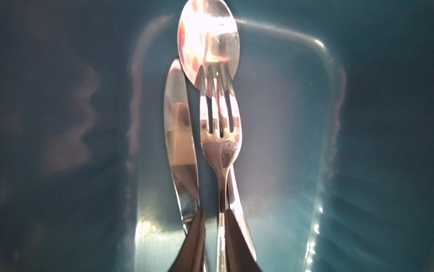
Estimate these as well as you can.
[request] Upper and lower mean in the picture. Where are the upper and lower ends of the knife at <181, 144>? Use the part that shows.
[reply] <170, 58> and <192, 233>
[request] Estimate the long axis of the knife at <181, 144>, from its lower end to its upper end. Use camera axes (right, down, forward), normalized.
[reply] (-0.10, -0.99, -0.13)
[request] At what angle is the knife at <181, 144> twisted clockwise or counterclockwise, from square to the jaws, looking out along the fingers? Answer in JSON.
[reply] {"direction": "counterclockwise", "degrees": 6}
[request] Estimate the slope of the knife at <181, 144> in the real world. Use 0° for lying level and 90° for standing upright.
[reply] 2 degrees.
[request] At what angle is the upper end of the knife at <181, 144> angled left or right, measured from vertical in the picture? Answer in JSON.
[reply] {"direction": "left", "degrees": 7}
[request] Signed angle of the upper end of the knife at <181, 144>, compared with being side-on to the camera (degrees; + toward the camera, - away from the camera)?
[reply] 11
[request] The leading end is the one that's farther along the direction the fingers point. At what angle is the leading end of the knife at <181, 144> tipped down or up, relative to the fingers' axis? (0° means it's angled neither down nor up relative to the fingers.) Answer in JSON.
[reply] {"direction": "up", "degrees": 70}
